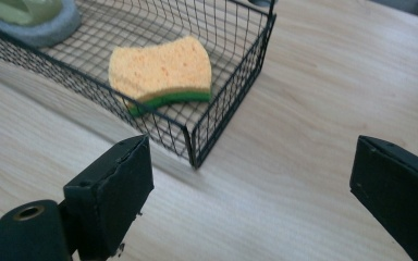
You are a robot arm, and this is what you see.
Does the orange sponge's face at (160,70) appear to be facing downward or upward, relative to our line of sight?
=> up
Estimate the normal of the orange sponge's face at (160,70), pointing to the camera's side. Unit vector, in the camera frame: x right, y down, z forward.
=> (-0.01, -0.47, -0.88)
